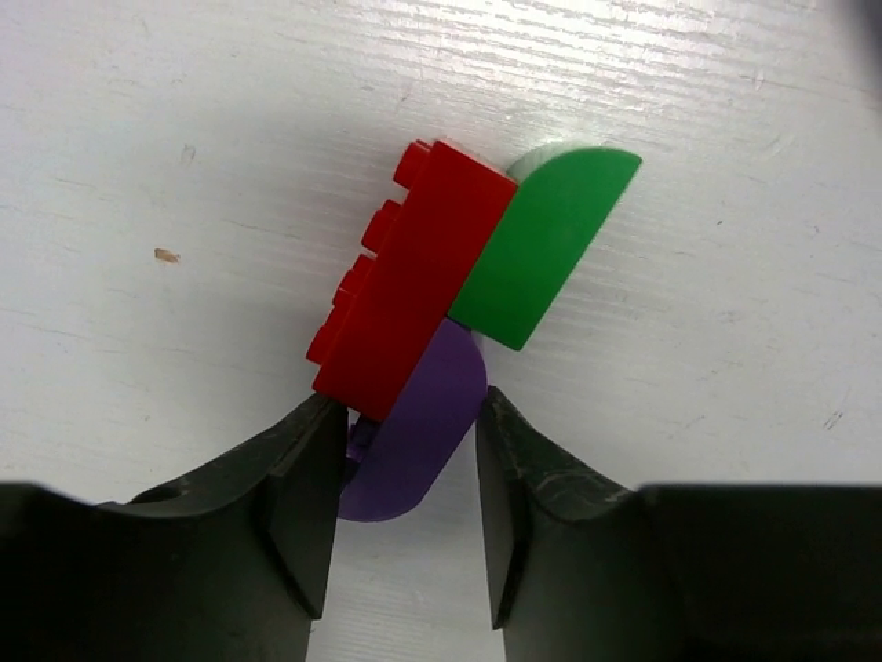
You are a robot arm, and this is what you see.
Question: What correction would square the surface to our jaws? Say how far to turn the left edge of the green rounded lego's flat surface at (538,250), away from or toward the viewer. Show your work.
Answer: Normal (right, down, forward): x=0.11, y=0.36, z=-0.93
Line between the fingertips: x=1.00, y=0.00, z=0.01
Result: turn it away from the viewer by 6°

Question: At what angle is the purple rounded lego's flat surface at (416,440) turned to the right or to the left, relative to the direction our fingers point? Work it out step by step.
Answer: Normal (right, down, forward): x=0.06, y=0.39, z=-0.92
Fingers: x=0.00, y=-0.77, z=0.64
Result: right by 4°

